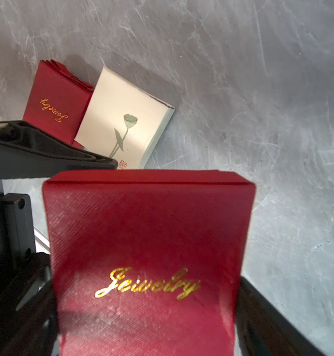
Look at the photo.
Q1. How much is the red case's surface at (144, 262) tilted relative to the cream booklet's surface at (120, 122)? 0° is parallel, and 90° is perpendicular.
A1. 17 degrees

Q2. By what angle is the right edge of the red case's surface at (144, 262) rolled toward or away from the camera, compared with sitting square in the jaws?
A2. 0 degrees

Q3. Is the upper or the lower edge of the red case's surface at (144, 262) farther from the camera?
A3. the lower edge

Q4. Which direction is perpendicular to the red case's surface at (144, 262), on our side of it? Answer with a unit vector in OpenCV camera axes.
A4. [0.09, 0.23, -0.97]

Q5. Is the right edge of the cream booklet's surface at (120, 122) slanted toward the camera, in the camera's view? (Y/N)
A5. Y

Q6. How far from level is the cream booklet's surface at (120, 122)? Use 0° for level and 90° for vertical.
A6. 1 degree

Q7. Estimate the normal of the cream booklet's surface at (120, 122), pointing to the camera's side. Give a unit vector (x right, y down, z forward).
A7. [-0.21, 0.19, -0.96]

